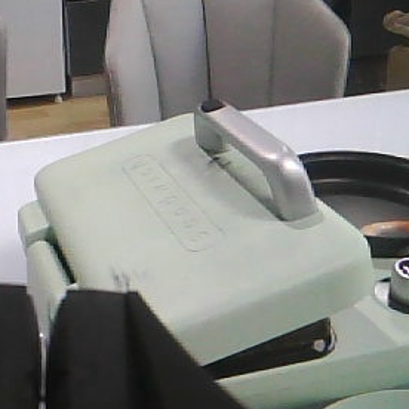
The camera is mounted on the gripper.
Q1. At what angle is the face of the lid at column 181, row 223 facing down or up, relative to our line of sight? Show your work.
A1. Normal (right, down, forward): [-0.18, -0.82, -0.55]
Result: 55° up.

